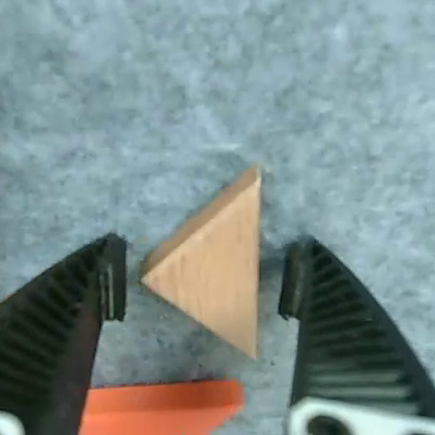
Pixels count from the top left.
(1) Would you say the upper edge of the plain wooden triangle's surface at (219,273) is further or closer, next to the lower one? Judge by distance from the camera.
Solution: Closer.
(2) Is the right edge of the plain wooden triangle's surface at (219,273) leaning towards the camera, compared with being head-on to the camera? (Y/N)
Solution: N
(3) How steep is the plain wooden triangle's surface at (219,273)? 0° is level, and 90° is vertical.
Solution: 2 deg.
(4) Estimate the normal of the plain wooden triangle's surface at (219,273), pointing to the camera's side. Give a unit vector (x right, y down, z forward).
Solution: (0.11, 0.59, -0.80)
